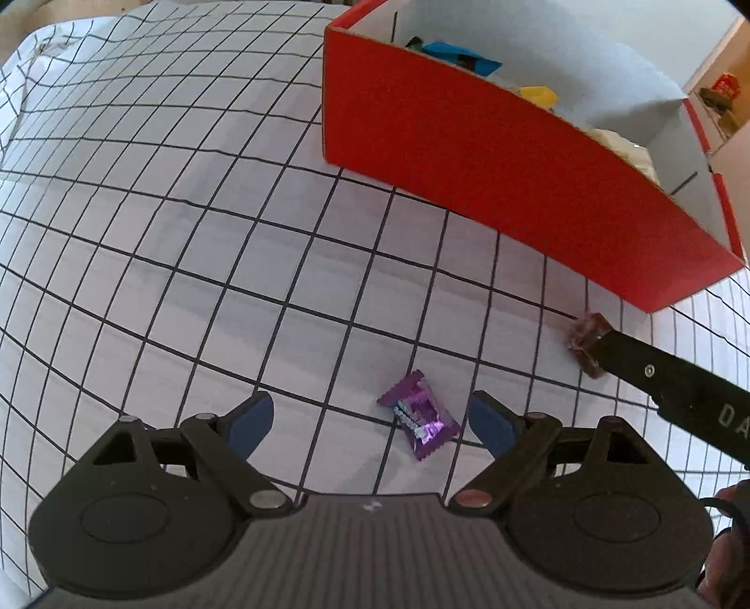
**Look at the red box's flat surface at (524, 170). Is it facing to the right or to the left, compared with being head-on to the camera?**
Left

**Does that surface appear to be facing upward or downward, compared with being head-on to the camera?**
Down

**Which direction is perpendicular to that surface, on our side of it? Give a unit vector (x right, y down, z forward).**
(-0.38, 0.89, -0.25)

